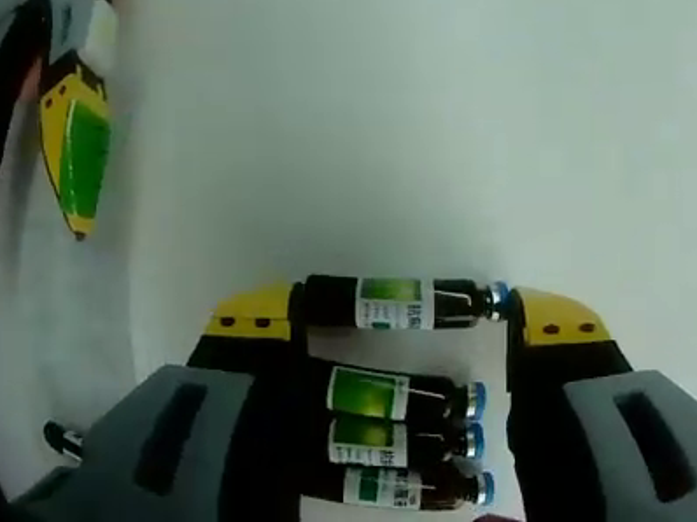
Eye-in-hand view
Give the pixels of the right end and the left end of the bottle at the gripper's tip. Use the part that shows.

(x=507, y=301) and (x=304, y=300)

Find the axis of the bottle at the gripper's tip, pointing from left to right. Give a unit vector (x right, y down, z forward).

(0.98, 0.03, -0.17)

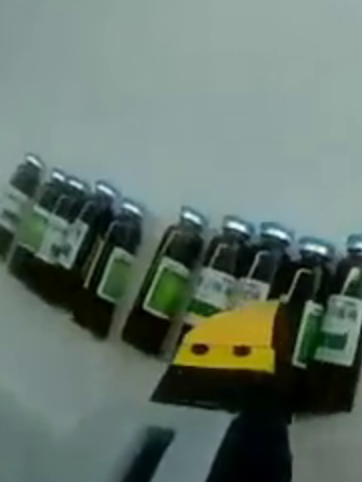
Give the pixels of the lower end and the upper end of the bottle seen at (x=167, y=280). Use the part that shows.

(x=140, y=348) and (x=197, y=212)

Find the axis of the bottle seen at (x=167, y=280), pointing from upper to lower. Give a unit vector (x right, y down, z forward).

(-0.43, 0.89, -0.13)

